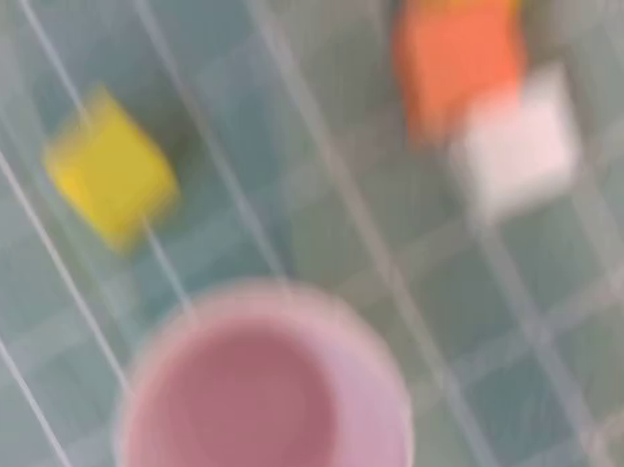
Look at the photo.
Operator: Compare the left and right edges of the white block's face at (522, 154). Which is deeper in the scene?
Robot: the right edge
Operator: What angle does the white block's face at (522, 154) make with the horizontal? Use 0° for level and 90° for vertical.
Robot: 4°
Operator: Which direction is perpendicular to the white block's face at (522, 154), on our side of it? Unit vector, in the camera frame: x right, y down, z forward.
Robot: x=0.11, y=0.04, z=-0.99
